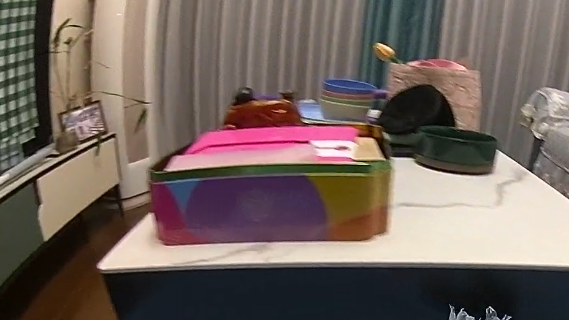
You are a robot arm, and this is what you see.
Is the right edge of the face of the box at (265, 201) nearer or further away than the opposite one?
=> Nearer.
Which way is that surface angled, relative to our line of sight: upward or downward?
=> Down.
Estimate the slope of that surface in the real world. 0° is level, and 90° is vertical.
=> 87°.
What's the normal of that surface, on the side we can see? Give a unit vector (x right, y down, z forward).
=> (-0.18, 0.20, -0.96)
